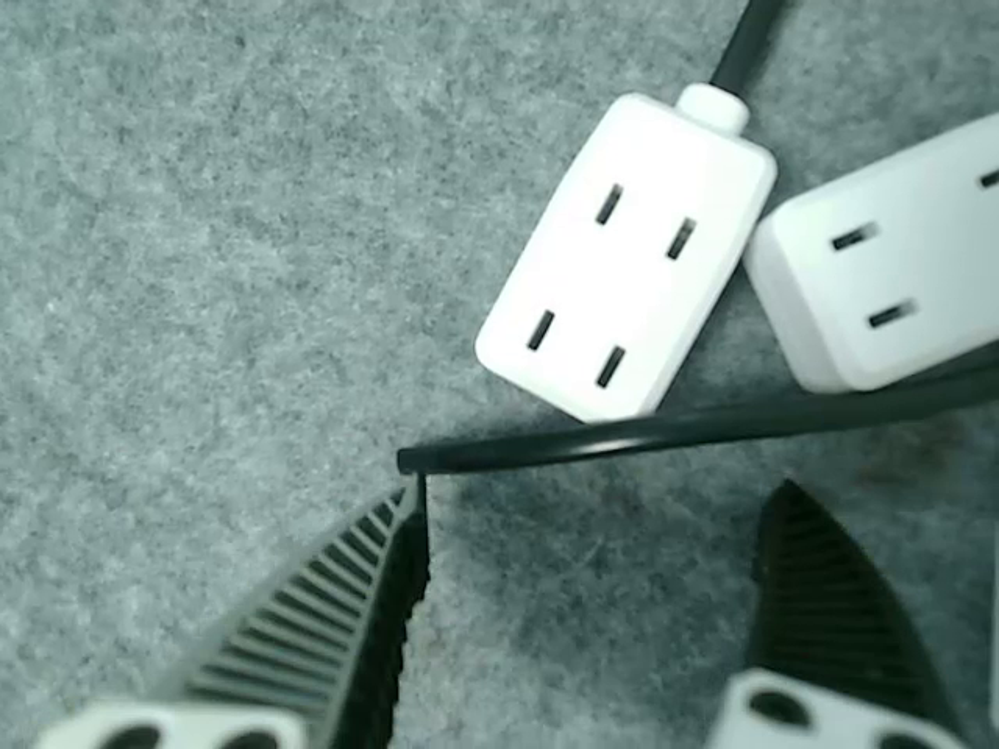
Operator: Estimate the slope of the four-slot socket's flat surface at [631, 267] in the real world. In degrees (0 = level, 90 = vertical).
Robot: 2 degrees
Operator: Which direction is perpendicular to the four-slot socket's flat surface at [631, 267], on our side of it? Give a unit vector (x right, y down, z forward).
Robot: [-0.15, -0.04, -0.99]
